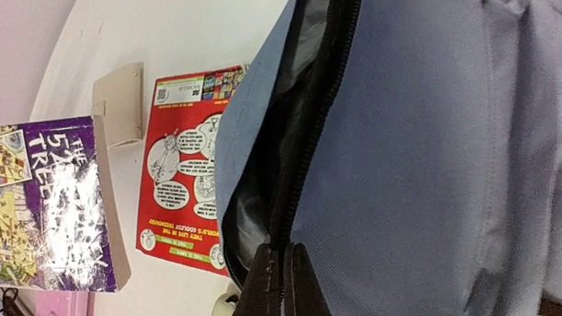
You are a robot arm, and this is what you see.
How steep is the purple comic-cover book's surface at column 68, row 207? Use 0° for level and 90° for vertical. 32 deg
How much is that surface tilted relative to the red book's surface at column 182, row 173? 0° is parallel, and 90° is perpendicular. 35 deg
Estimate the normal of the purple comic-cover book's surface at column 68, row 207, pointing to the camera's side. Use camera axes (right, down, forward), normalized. [0.20, -0.04, -0.98]
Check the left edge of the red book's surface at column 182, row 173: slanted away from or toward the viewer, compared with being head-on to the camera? away
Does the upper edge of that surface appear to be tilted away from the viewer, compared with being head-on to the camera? yes
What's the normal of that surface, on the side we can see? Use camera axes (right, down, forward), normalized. [-0.39, -0.15, -0.91]
